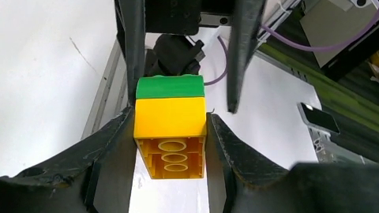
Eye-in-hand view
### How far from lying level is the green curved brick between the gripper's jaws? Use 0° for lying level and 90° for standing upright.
33°

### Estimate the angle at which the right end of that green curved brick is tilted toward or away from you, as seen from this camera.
Toward by 5°

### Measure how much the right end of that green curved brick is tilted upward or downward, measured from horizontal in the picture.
Up by 2°

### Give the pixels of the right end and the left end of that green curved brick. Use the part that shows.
<203, 86> and <136, 88>

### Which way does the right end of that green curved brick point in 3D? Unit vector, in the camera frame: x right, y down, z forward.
x=1.00, y=-0.03, z=-0.02

